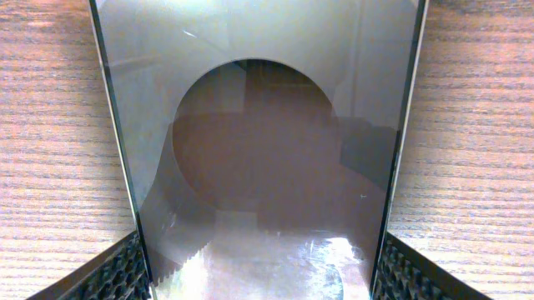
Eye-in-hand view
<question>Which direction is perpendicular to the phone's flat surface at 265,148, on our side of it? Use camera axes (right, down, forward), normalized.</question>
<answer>(-0.01, 0.33, -0.94)</answer>
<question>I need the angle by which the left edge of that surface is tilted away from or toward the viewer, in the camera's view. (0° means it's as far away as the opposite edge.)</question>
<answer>1° away.</answer>
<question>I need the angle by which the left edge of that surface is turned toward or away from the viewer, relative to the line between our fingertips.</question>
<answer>0°.</answer>
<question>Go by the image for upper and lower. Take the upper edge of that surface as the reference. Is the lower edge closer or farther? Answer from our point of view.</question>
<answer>Farther.</answer>
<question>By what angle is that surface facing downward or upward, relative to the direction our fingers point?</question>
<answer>7° up.</answer>
